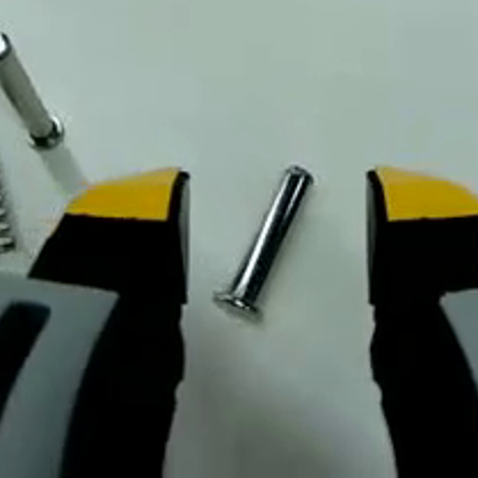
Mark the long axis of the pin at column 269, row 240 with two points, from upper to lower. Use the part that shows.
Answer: column 301, row 168 and column 234, row 310
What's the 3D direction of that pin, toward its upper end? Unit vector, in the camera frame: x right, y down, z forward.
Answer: x=0.41, y=-0.84, z=0.37
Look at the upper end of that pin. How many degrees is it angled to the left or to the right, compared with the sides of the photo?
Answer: Right by 25°
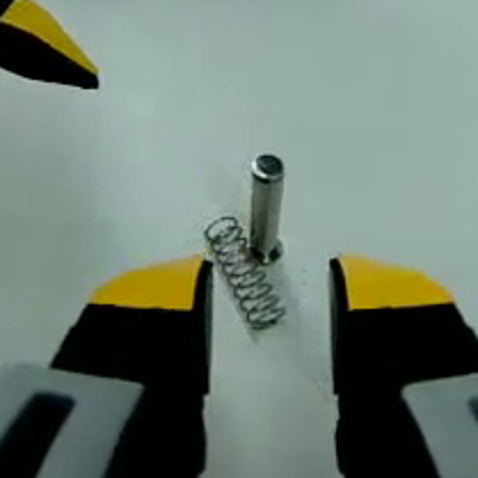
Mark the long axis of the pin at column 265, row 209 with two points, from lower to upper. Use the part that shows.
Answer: column 261, row 264 and column 268, row 154
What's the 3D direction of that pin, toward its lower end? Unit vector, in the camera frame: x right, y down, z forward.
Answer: x=0.00, y=0.55, z=0.83
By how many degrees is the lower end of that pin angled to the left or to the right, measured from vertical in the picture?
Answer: Left by 4°
